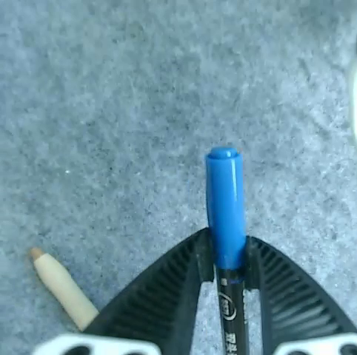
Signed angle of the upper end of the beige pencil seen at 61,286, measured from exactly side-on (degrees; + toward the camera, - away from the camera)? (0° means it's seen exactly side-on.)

-6

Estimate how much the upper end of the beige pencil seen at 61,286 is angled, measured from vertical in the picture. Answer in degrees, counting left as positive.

38

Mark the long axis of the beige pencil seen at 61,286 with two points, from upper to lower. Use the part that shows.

32,248 and 91,323

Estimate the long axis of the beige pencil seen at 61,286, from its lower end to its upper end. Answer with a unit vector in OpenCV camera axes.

x=-0.61, y=-0.77, z=0.15

